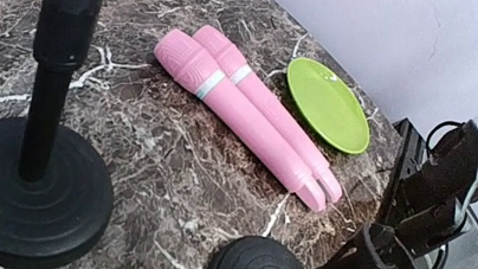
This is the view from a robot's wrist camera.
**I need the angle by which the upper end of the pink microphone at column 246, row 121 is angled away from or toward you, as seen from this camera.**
7° toward

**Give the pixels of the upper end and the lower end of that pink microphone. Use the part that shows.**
column 163, row 39 and column 324, row 208

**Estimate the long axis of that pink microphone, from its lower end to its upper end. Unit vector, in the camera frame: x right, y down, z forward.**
[-0.69, -0.71, -0.12]

